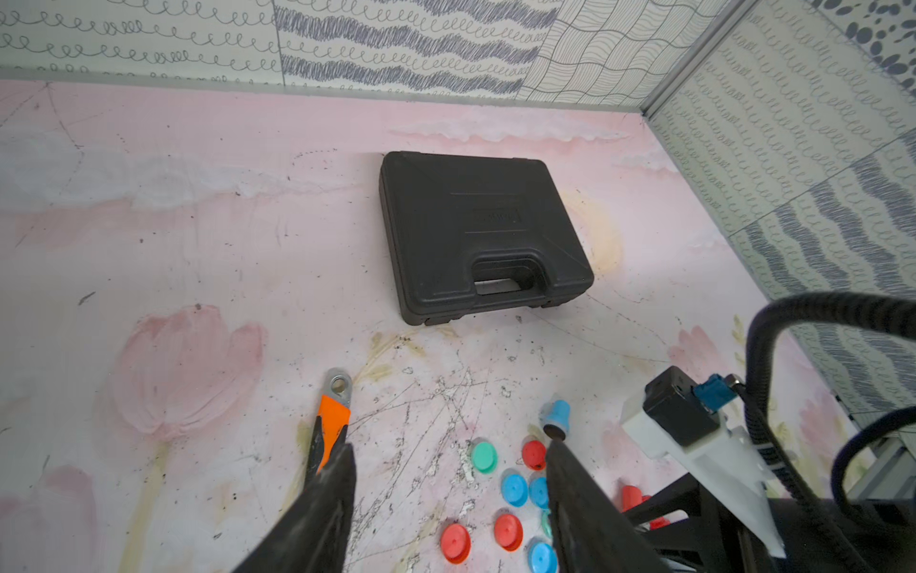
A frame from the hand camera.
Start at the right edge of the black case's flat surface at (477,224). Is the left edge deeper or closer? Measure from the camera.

closer

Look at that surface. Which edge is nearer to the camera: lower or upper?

the lower edge

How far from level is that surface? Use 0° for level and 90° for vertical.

1°

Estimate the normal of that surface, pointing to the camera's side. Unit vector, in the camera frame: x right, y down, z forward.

x=0.31, y=-0.42, z=-0.85

